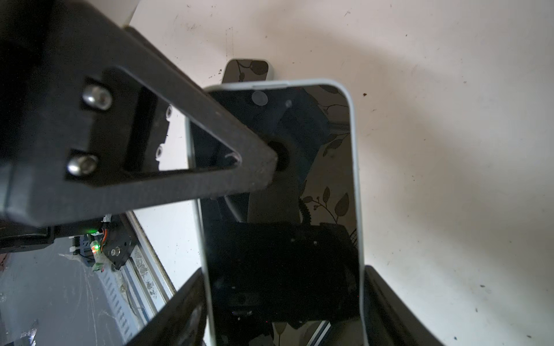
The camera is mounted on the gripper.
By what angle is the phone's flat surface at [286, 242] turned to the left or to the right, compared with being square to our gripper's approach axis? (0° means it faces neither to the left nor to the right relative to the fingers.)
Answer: Right by 1 degree.
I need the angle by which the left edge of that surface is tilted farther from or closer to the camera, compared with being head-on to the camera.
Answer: Closer by 3 degrees.
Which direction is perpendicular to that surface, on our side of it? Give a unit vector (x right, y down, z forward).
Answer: (0.00, 0.06, -1.00)
